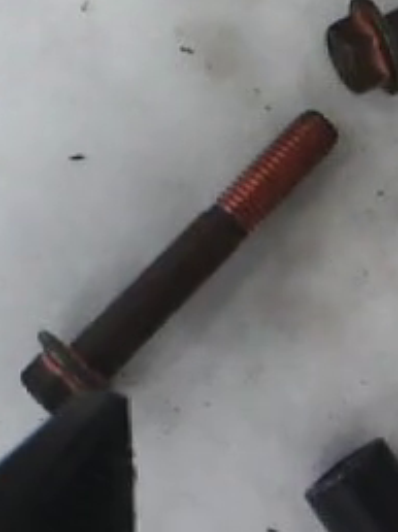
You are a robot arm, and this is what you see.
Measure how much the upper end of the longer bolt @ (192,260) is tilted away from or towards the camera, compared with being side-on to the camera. away from the camera by 2 degrees
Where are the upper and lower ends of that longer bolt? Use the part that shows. (326,120) and (47,410)
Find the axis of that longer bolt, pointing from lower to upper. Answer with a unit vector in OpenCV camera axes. [0.69, -0.72, 0.04]
